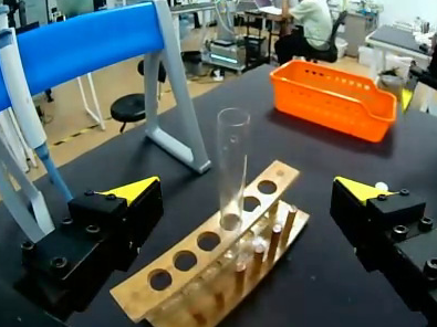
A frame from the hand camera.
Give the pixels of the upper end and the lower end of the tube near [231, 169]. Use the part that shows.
[233, 107] and [231, 231]

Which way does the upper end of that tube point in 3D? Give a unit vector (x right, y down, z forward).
(-0.02, -0.71, -0.70)

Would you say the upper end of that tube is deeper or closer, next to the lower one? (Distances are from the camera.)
closer

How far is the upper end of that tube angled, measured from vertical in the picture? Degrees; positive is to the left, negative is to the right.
-1

